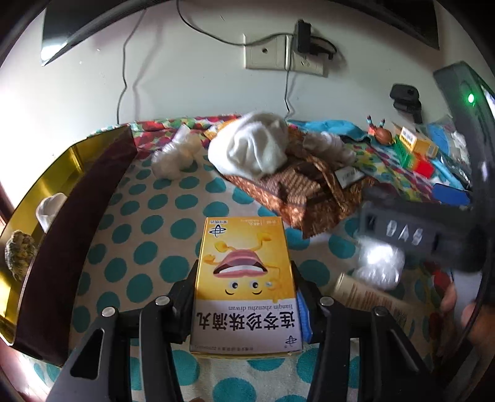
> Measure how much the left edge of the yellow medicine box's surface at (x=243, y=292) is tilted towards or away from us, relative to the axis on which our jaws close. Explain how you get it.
Normal (right, down, forward): (-0.01, -0.76, -0.65)
Line between the fingertips: (1.00, 0.01, 0.03)
Result: 2 degrees away
